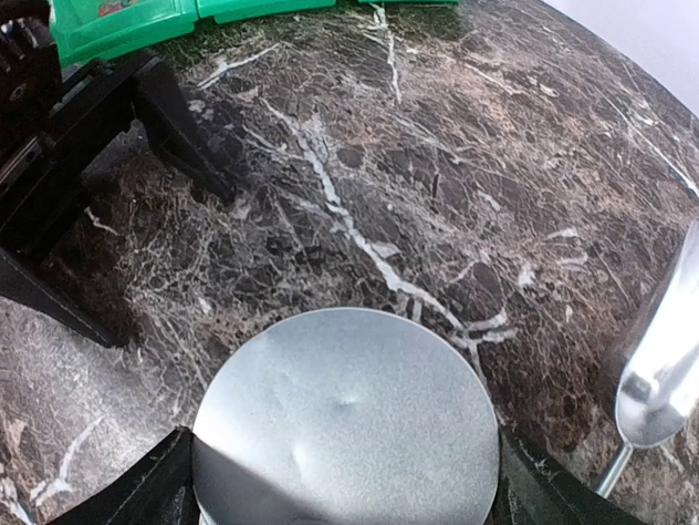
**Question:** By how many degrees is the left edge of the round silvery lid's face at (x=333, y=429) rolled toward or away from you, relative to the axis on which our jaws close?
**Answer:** Toward by 1°.

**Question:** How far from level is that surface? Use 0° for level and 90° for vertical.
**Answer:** 4°.

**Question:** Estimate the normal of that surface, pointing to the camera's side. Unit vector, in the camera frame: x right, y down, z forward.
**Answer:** (0.01, -0.45, -0.89)

